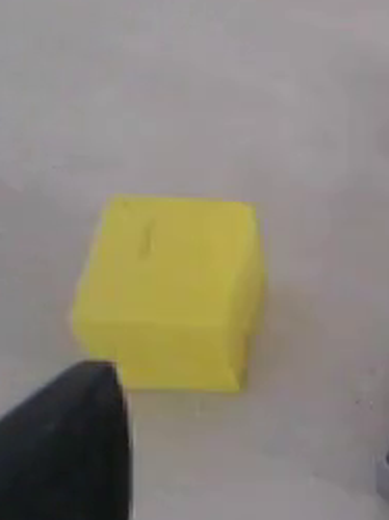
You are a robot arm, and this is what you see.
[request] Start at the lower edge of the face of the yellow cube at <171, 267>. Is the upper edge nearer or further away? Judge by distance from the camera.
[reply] further away
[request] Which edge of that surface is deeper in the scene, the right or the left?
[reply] left
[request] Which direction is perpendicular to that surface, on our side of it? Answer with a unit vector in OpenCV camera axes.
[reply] (-0.20, -0.54, -0.82)
